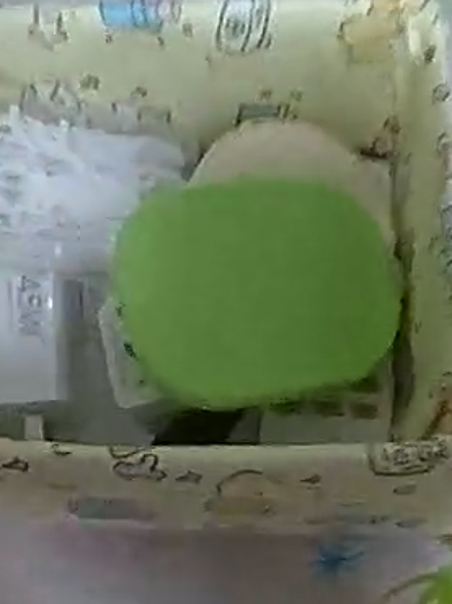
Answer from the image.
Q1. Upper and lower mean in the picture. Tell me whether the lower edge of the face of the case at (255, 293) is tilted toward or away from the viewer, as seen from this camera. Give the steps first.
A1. Normal (right, down, forward): (0.28, -0.36, -0.89)
Result: Toward the viewer

